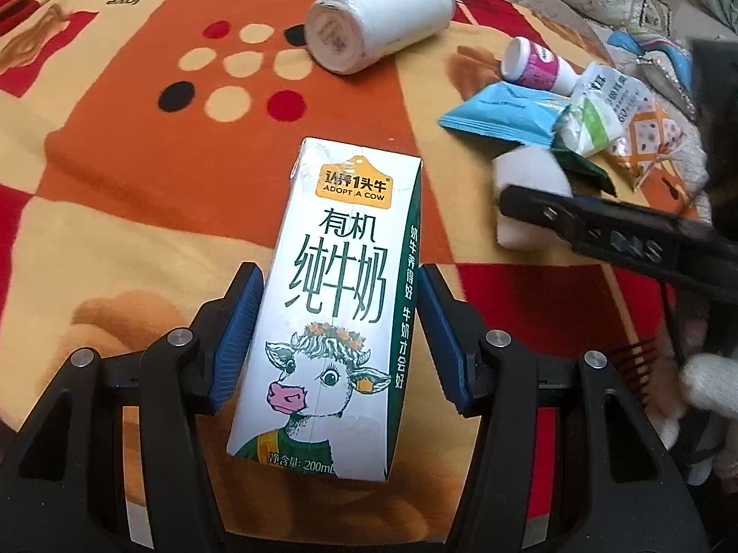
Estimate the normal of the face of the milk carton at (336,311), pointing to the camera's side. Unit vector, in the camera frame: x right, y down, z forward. [0.18, -0.30, -0.94]
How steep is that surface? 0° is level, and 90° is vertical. 6 deg
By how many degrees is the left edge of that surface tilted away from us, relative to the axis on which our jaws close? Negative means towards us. -5
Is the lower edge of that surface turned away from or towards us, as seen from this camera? Towards us
